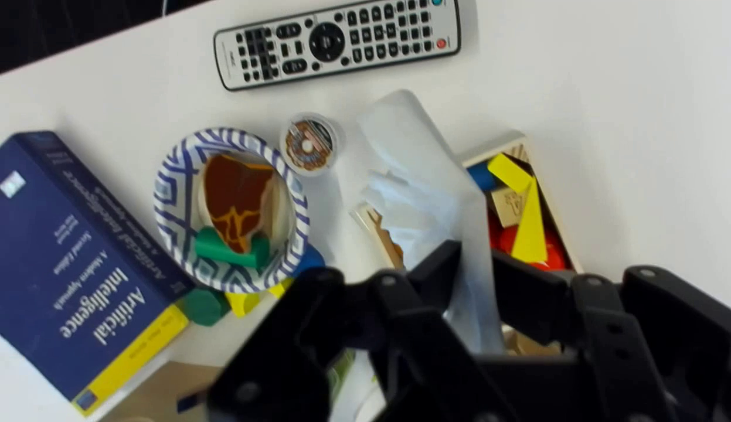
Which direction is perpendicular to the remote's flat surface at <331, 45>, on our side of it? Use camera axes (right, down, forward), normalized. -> x=-0.20, y=0.19, z=-0.96
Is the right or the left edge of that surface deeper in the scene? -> Left.
